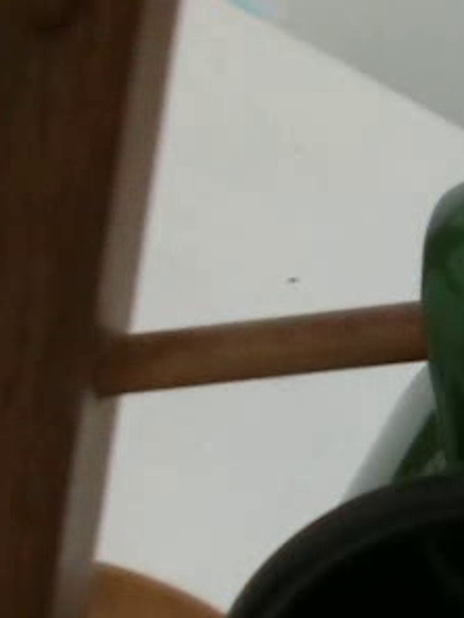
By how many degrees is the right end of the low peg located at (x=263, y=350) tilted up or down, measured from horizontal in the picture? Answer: 7° up
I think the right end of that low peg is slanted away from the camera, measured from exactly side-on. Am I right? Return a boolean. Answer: False
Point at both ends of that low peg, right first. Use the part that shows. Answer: (x=424, y=331) and (x=91, y=371)
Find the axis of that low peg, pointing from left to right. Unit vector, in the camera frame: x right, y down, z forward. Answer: (0.91, -0.14, -0.39)
